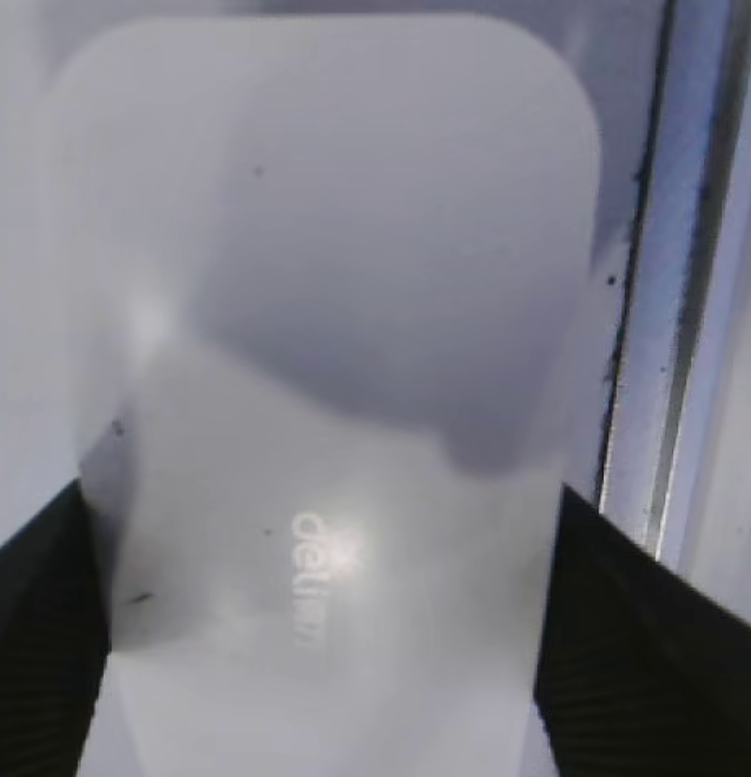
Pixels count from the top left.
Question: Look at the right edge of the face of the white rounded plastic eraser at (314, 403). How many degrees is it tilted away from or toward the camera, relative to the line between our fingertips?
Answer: Toward by 4°

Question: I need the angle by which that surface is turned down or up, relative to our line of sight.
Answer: Down by 26°

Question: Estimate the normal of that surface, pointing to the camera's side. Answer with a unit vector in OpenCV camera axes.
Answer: (0.01, 0.42, -0.91)

